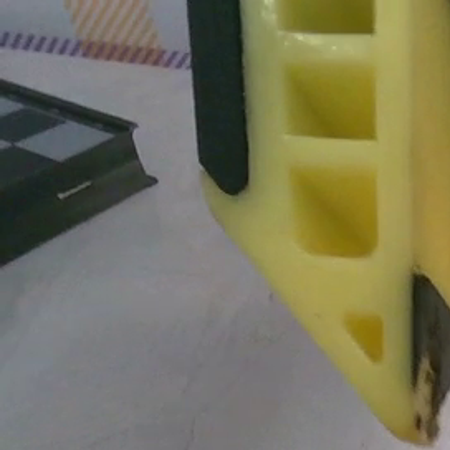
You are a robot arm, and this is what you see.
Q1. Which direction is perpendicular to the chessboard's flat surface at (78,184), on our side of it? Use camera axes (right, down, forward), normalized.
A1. (0.72, 0.24, -0.65)

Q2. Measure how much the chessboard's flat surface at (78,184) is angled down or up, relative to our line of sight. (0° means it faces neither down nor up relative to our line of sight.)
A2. 15 deg down.

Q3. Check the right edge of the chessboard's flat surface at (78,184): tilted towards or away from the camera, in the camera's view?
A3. Away from the camera.

